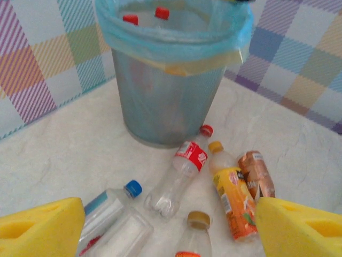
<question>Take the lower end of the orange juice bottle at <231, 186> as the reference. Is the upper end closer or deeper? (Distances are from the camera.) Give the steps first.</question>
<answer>Ends: upper <214, 141>; lower <249, 239>
Axis, lower to upper (right, down, forward): [-0.13, -0.71, 0.70]
Result: Deeper.</answer>
